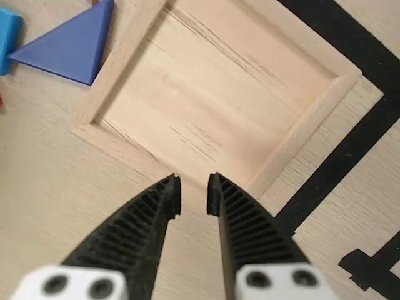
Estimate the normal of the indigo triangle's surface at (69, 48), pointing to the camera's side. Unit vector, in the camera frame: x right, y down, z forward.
(0.06, 0.30, -0.95)
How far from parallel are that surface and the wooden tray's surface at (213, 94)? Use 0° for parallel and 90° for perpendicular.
2°
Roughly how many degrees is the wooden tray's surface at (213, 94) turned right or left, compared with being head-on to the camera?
4° right
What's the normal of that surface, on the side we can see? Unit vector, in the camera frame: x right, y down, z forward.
(0.02, 0.31, -0.95)
